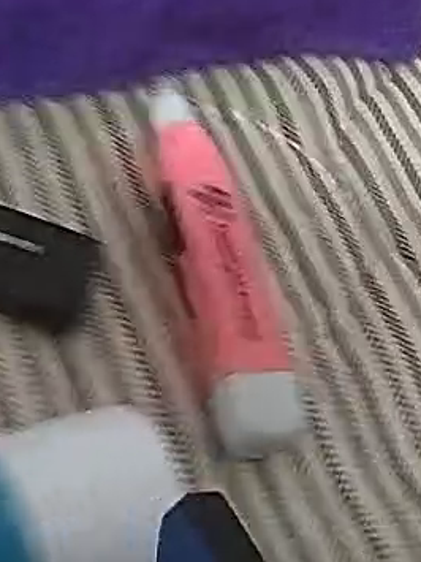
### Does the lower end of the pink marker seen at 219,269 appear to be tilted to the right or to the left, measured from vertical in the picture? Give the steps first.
Ends: lower 262,455; upper 169,85
Result: to the right

